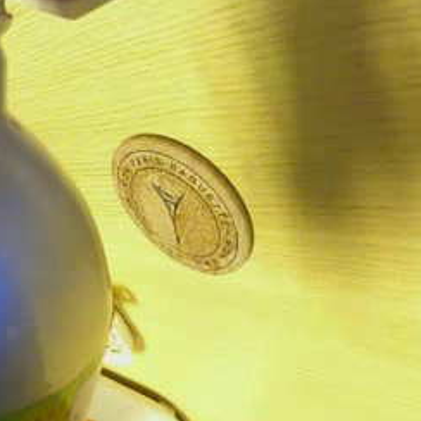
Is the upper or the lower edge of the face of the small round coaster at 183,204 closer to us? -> Upper
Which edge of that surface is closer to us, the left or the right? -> Right
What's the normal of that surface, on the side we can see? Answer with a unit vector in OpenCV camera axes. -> (-0.52, 0.62, -0.59)
